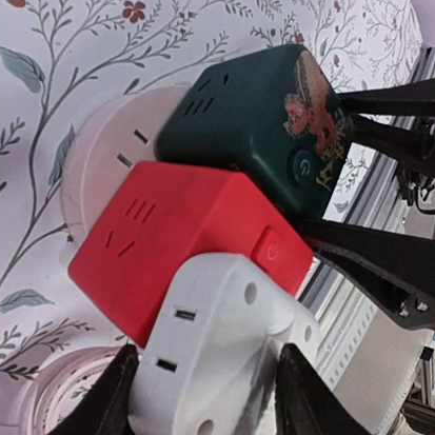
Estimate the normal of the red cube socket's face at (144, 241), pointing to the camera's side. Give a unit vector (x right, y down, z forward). x=-0.56, y=-0.48, z=-0.67
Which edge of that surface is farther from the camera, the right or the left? Left
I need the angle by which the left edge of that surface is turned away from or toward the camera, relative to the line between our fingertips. 35 degrees away
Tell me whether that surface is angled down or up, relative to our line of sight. Up
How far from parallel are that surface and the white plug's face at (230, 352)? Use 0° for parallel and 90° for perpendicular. 90 degrees
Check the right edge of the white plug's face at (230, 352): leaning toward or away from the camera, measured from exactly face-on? Away
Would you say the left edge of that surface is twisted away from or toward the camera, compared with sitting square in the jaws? Toward
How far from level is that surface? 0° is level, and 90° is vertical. 12 degrees
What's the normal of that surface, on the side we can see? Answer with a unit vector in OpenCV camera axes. x=0.77, y=0.01, z=-0.64
